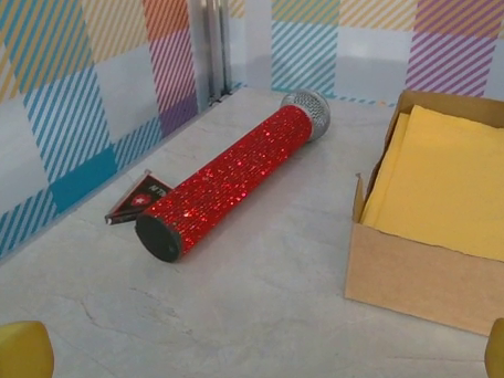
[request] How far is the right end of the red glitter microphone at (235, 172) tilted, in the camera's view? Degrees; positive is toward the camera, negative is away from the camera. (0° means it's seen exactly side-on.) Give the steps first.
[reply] Ends: right (323, 97); left (147, 249)
Axis, left to right (right, down, forward): (0.54, -0.51, 0.67)
Result: -46
